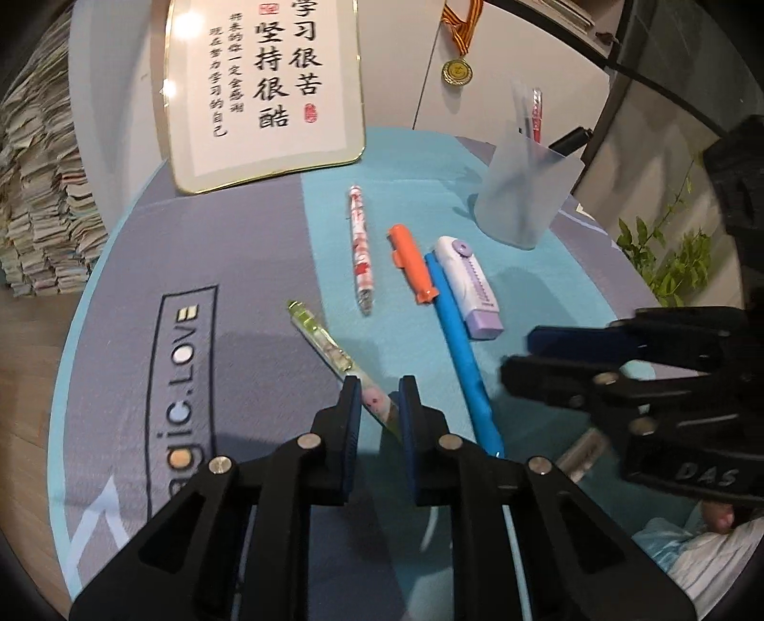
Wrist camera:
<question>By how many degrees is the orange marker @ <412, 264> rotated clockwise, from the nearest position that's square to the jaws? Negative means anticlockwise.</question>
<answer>-22</answer>
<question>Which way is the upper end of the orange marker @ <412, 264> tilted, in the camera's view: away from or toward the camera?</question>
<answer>Away.</answer>
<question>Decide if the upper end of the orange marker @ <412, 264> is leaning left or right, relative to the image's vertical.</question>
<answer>Left.</answer>
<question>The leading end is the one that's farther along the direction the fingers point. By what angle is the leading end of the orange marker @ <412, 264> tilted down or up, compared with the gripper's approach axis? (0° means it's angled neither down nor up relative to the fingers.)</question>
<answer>Up by 44°.</answer>
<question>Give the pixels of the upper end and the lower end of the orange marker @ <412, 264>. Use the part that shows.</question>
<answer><394, 224> and <429, 304></answer>
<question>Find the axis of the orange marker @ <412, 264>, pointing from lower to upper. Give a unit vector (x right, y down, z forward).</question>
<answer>x=-0.26, y=-0.83, z=0.50</answer>
